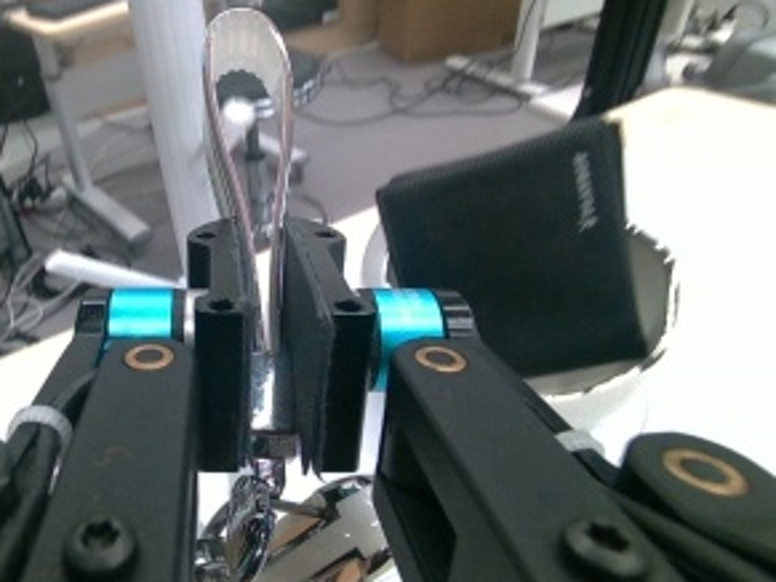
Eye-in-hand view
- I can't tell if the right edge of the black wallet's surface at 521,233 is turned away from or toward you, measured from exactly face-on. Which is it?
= away from me
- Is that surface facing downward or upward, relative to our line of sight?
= downward
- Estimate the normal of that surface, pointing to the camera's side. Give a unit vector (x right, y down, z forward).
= (0.19, 0.39, -0.90)
